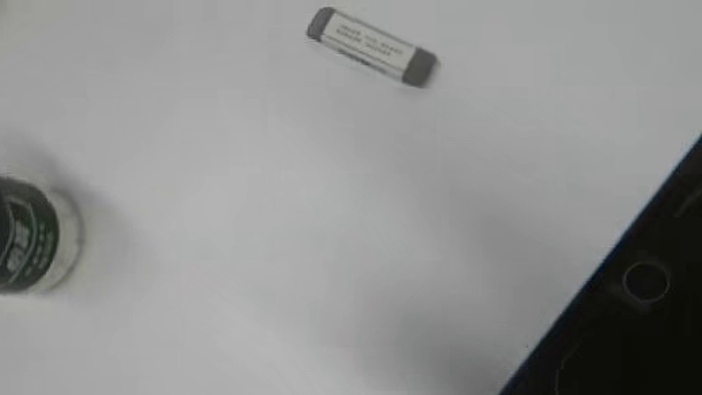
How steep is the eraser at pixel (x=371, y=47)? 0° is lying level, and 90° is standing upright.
0°
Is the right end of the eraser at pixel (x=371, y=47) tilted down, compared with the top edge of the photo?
yes
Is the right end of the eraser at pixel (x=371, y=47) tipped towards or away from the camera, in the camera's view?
towards
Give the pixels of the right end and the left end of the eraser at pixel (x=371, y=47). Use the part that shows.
(x=431, y=73) and (x=311, y=21)
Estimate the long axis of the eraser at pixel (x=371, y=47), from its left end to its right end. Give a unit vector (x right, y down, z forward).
[0.88, 0.44, -0.19]
